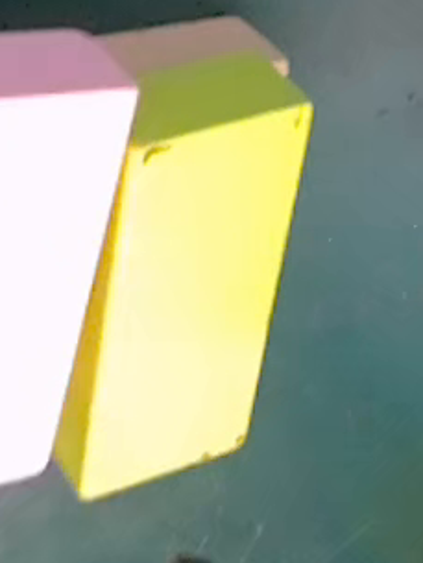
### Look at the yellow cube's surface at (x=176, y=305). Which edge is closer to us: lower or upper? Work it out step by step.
Normal (right, down, forward): [0.55, 0.58, -0.60]
Result: the upper edge

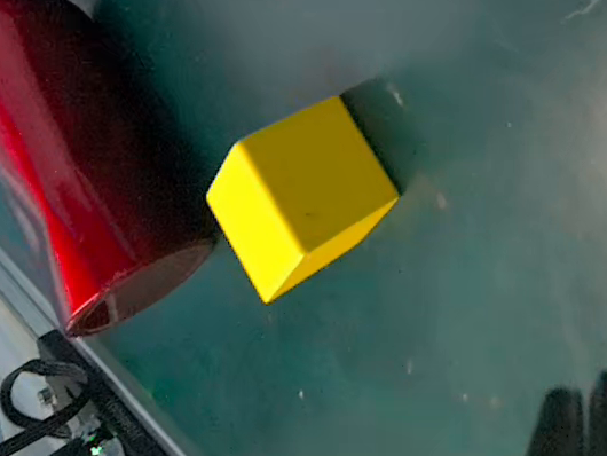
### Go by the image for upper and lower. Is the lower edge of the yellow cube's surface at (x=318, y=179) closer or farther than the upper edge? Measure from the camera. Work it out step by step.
Normal (right, down, forward): [0.29, -0.31, -0.91]
Result: closer

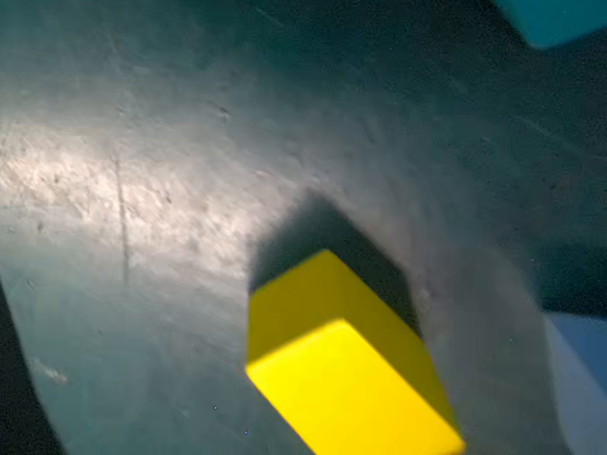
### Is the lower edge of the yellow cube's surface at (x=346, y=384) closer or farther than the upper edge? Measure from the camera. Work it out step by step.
Normal (right, down, forward): [0.06, 0.41, -0.91]
Result: farther

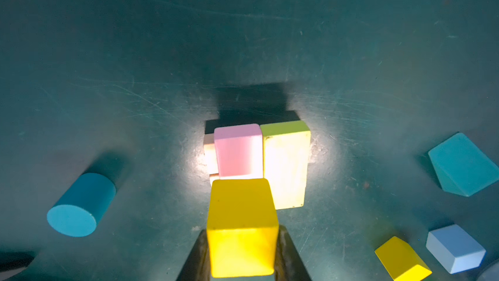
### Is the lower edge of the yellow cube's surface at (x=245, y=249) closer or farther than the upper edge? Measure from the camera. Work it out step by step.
Normal (right, down, forward): [0.06, 0.42, -0.90]
Result: farther

